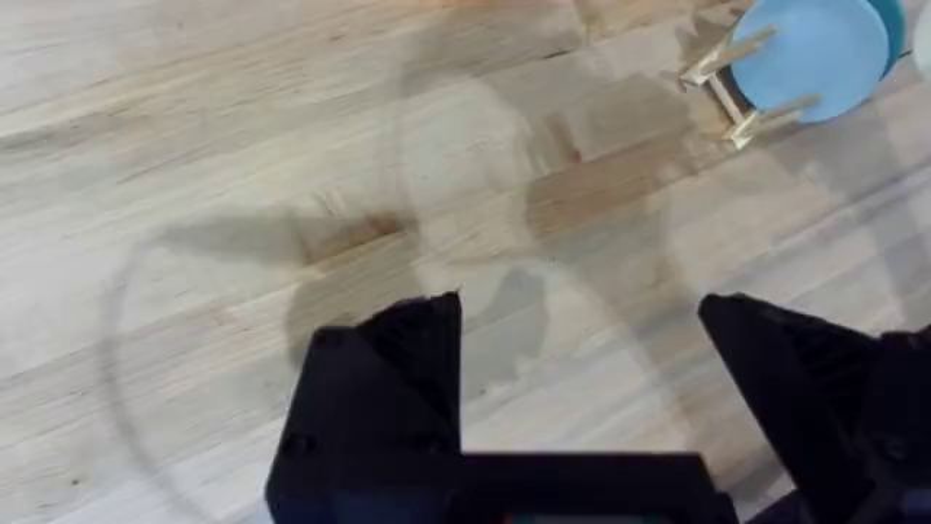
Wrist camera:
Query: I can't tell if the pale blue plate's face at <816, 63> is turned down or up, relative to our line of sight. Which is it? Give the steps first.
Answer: Normal (right, down, forward): (-0.71, 0.59, -0.40)
Result: Down
